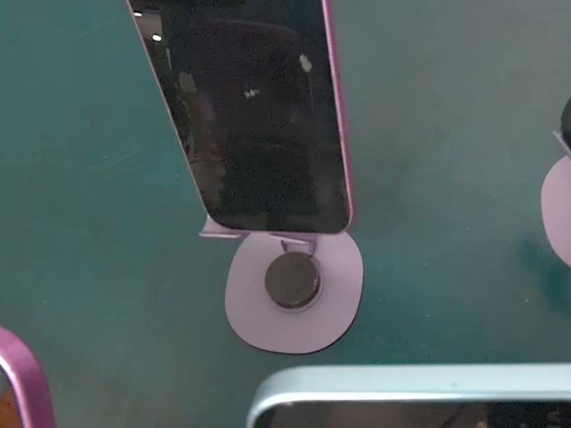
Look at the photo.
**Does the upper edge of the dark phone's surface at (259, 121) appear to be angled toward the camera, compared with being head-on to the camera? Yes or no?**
Yes.

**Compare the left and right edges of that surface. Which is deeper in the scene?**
Left.

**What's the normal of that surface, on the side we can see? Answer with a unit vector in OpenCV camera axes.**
(-0.31, 0.49, -0.82)

